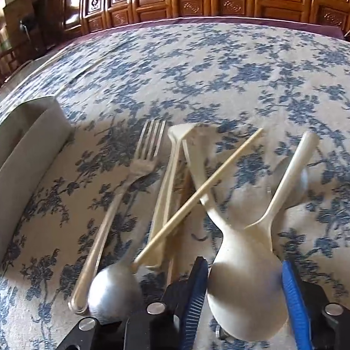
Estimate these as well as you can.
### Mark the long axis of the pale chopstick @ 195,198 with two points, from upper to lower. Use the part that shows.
263,129 and 131,269

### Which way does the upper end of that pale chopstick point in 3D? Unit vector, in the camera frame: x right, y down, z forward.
x=0.68, y=-0.63, z=0.37

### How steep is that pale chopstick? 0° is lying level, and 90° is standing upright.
2 deg

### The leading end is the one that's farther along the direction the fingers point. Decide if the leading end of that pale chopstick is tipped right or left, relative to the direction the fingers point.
right

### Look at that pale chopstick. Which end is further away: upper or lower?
the upper end

